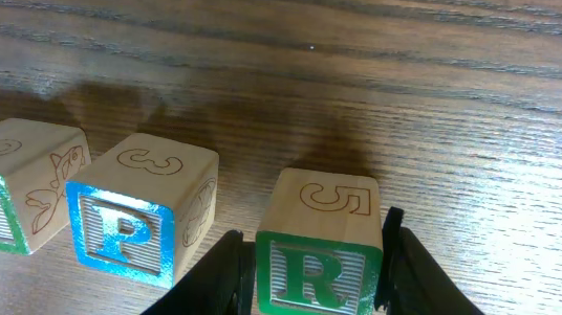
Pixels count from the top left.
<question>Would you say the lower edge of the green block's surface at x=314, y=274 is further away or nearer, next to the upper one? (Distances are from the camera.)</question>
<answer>Further away.</answer>
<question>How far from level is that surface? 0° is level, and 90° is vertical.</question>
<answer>8 degrees.</answer>
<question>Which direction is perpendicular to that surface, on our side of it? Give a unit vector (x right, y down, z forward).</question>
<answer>x=-0.17, y=0.36, z=-0.92</answer>
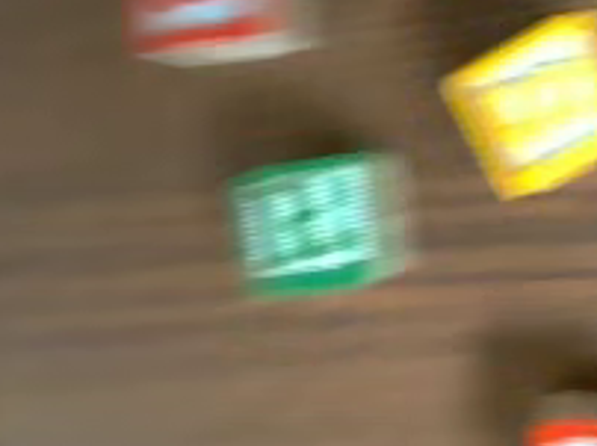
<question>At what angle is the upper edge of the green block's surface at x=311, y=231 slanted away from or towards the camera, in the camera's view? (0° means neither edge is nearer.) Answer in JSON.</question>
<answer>{"direction": "towards", "degrees": 4}</answer>
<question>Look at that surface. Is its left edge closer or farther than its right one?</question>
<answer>Farther.</answer>
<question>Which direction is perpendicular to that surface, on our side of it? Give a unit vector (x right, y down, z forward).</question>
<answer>x=-0.29, y=0.06, z=-0.96</answer>
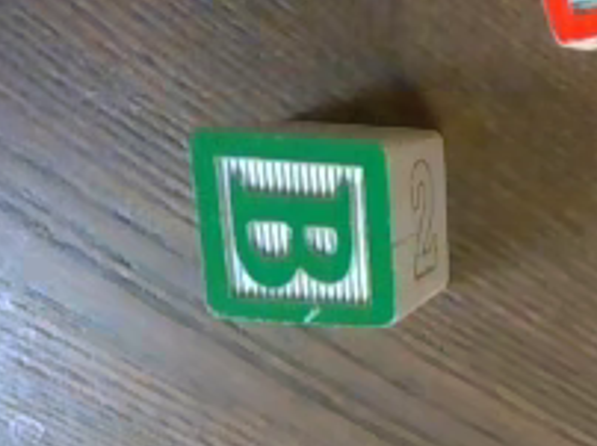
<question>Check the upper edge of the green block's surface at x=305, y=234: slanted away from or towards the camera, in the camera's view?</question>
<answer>Towards.</answer>
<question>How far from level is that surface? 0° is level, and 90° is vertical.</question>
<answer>0 degrees.</answer>
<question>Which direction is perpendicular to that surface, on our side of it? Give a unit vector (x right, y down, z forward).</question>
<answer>x=-0.39, y=0.16, z=-0.91</answer>
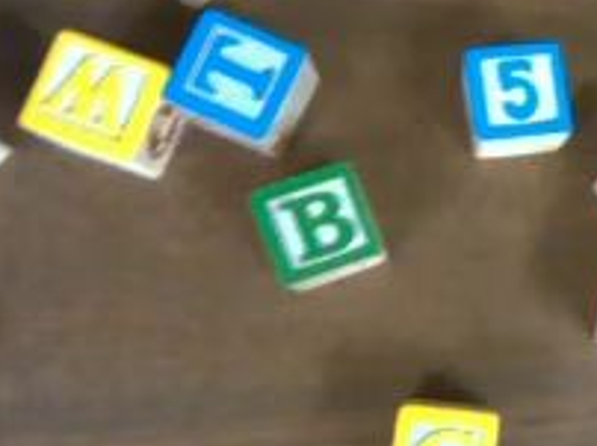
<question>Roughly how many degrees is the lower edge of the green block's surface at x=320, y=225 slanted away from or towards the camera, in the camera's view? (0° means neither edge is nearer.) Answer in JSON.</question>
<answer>{"direction": "towards", "degrees": 6}</answer>
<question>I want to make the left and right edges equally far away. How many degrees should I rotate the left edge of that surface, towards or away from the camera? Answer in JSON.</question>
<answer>{"turn": "towards", "degrees": 6}</answer>
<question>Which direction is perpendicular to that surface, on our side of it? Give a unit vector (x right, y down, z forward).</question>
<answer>x=-0.13, y=-0.11, z=-0.99</answer>
